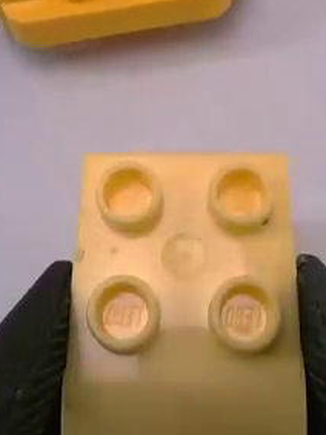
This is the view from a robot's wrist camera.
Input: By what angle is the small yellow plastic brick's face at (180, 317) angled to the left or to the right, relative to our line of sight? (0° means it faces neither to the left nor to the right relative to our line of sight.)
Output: right by 2°
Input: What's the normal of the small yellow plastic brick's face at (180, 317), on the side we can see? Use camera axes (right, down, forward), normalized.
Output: x=0.00, y=-0.21, z=-0.98
